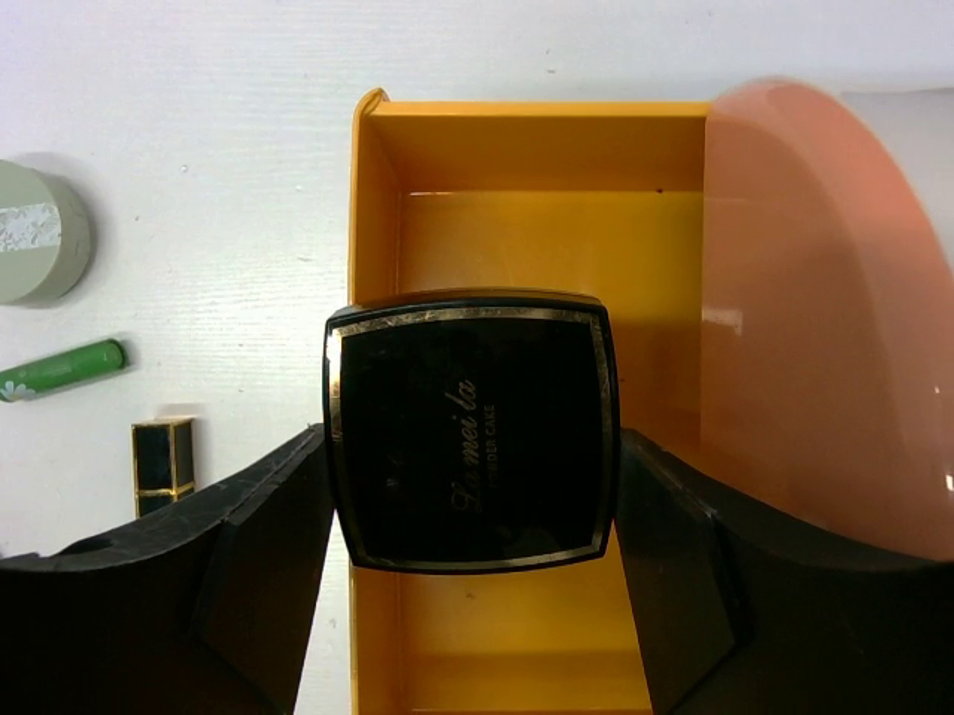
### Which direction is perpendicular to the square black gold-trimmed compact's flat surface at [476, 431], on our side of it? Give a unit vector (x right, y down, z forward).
x=0.02, y=0.19, z=-0.98

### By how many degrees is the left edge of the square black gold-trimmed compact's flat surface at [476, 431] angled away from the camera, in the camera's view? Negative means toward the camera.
-1

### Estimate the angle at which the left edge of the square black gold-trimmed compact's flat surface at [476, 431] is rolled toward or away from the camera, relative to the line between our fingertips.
1° toward

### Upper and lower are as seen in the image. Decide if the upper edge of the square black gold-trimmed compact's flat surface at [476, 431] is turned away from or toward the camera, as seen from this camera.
toward

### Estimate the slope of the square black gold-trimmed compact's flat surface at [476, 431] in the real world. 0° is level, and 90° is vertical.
9°

